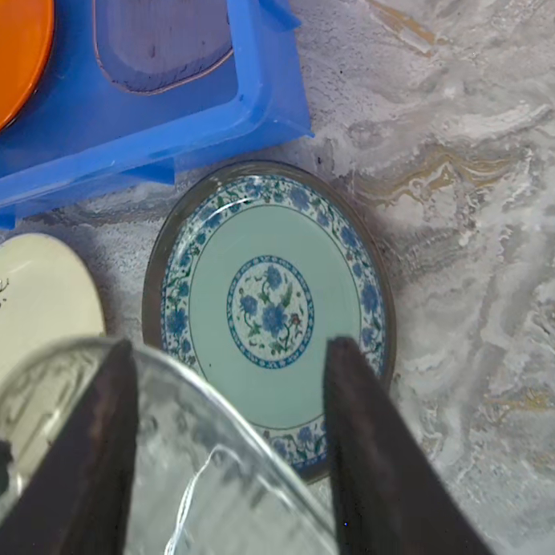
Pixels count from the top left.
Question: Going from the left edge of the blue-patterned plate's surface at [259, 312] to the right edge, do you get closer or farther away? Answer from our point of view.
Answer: Closer

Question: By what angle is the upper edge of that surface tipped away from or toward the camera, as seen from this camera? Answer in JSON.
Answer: {"direction": "toward", "degrees": 5}

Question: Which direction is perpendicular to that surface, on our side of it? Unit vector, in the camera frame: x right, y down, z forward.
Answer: (-0.44, 0.04, -0.90)

